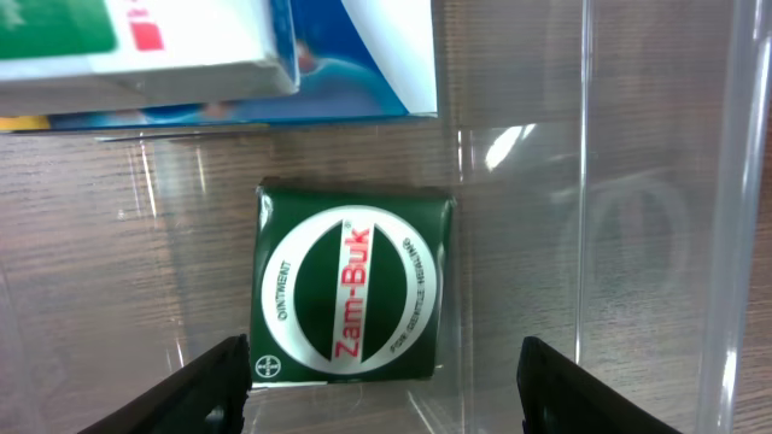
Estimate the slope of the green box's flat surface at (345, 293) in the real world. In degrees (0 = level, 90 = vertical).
1°
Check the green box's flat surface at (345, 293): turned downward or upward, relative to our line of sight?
Down
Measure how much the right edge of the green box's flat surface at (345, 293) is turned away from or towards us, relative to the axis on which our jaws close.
11° away
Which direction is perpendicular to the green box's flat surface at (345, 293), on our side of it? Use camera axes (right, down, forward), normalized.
[0.19, 0.16, -0.97]
